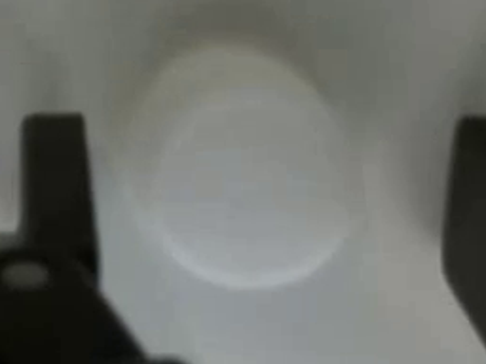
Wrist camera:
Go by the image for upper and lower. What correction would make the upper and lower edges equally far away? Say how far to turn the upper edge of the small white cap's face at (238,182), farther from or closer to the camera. turn it farther from the camera by 22 degrees
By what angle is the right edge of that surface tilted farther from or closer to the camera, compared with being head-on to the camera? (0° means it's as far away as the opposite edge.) farther from the camera by 2 degrees
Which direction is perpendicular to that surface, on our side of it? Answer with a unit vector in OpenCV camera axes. x=0.03, y=0.38, z=-0.93
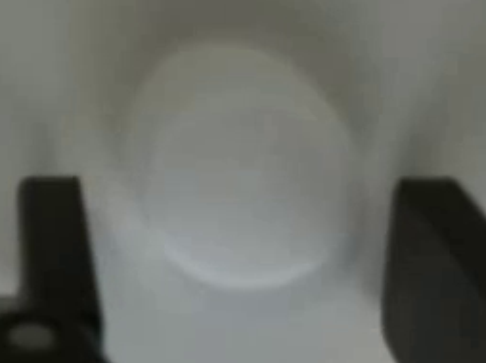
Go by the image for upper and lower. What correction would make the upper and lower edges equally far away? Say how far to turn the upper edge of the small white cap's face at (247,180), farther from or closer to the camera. turn it farther from the camera by 11 degrees
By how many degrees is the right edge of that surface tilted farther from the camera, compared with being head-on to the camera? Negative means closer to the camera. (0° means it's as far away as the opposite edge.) 8
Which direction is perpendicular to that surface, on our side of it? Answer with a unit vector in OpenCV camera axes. x=0.14, y=0.19, z=-0.97
